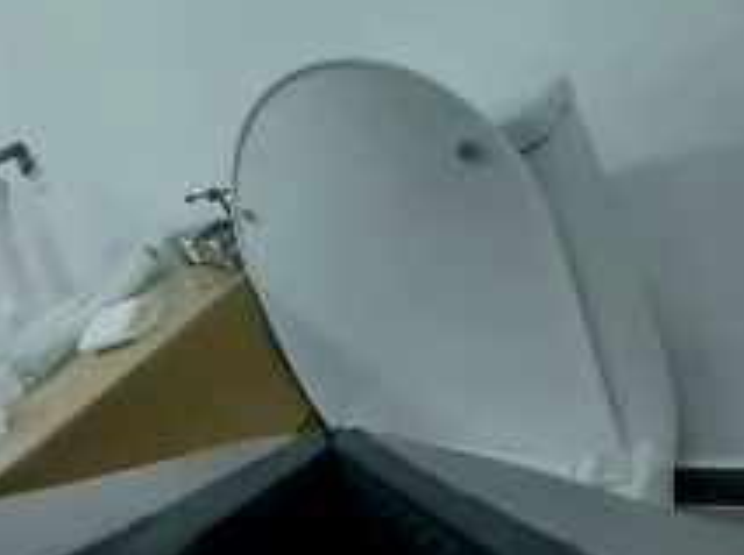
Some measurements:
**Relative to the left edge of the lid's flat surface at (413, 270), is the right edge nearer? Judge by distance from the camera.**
yes

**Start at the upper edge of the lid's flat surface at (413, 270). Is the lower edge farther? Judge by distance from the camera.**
yes

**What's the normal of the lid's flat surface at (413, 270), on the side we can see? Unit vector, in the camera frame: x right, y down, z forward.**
(-0.59, 0.49, -0.65)

